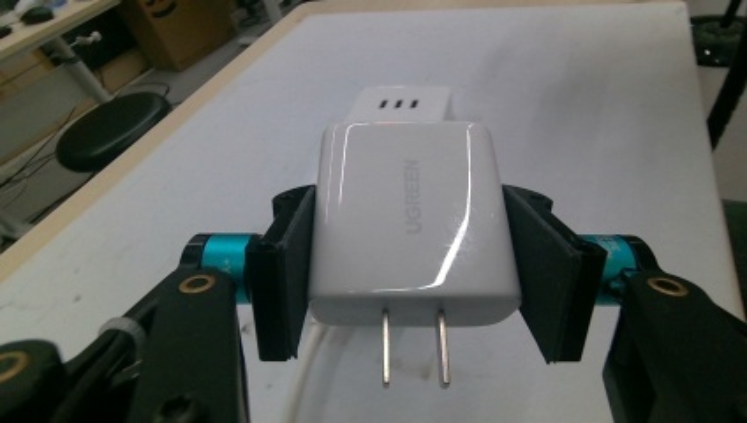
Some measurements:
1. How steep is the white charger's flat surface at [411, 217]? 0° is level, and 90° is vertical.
18°
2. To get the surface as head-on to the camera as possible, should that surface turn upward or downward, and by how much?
turn it 29° down
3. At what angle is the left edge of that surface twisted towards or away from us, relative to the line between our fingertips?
1° away
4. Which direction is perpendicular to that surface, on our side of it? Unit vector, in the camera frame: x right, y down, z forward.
(-0.02, -0.50, -0.87)
